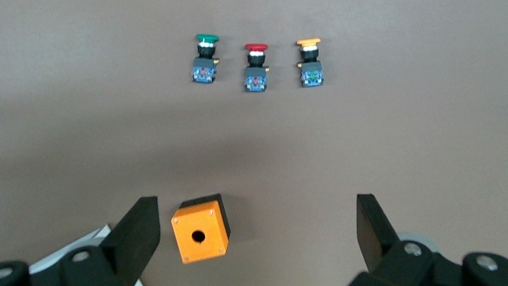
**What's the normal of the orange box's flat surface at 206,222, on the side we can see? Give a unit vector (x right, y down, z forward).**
(-0.06, 0.26, -0.96)

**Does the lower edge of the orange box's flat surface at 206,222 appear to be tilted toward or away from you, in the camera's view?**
away

